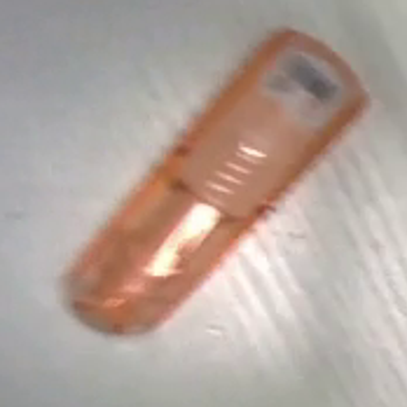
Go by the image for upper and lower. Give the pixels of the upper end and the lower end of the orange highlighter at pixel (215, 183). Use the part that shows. (331, 49) and (93, 327)
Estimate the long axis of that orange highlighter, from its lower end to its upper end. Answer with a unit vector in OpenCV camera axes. [0.61, -0.79, 0.03]
